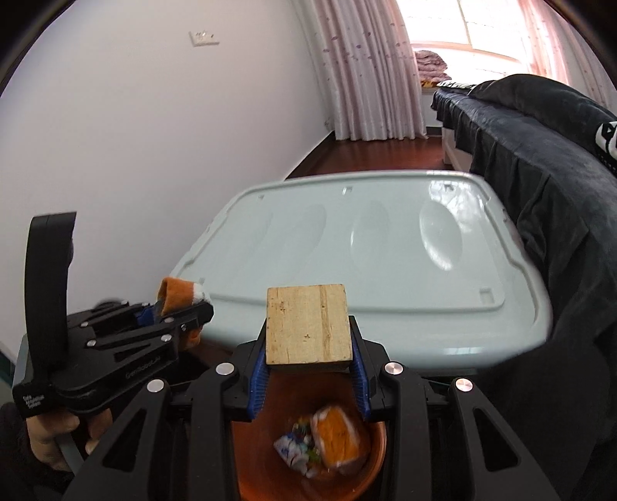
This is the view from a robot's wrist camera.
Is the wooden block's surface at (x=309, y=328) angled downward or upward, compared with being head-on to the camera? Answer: upward
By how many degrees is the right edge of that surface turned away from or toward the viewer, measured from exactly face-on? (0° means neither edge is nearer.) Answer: 4 degrees toward the viewer
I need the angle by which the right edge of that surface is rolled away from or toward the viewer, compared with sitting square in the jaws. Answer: 3 degrees toward the viewer
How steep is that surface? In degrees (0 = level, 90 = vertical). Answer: 15 degrees
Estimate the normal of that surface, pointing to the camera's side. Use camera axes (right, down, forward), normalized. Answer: x=-0.06, y=-0.64, z=-0.77
